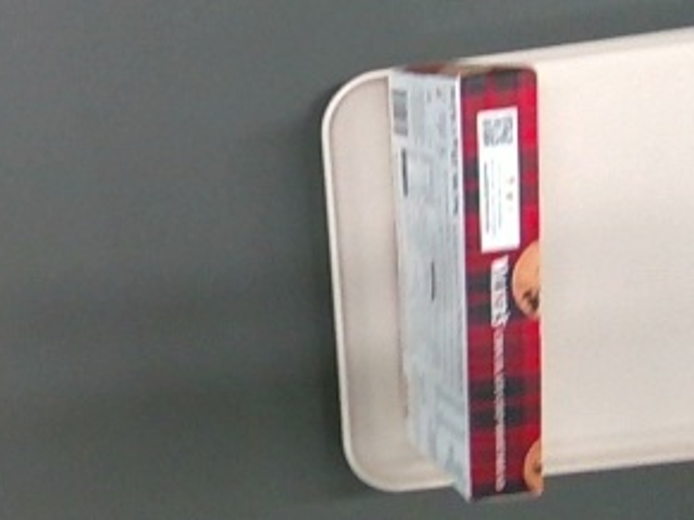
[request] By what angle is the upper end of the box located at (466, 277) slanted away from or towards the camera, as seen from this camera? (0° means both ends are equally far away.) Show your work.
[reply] Ends: upper (456, 63); lower (474, 497)
Axis, lower to upper (right, down, forward): [-0.05, -0.98, -0.21]
Result: towards the camera by 14°
